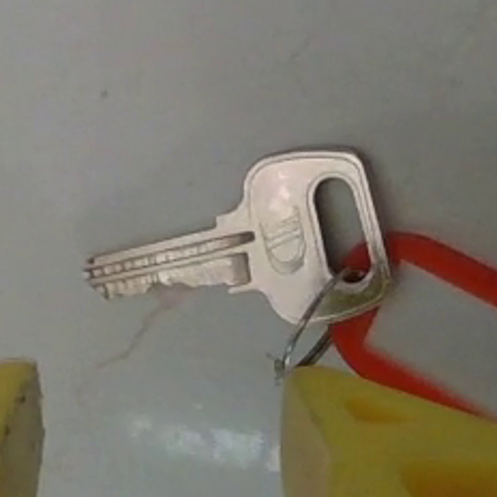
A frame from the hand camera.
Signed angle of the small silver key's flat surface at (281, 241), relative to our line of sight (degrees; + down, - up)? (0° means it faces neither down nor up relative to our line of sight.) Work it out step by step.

Normal (right, down, forward): [-0.43, 0.35, -0.83]
Result: 22

